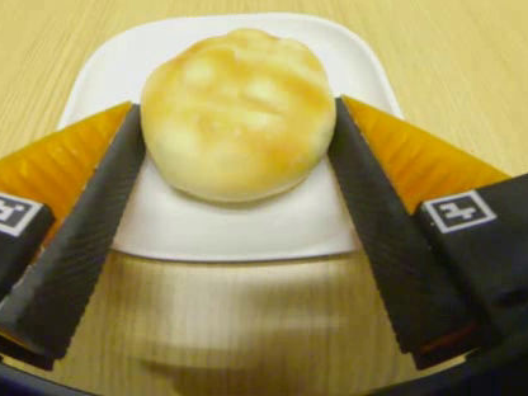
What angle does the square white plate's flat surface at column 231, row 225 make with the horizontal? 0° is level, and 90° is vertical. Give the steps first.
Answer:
Normal (right, down, forward): [0.02, -0.33, -0.94]
Up: [0.01, -0.37, -0.93]
Result: 3 degrees
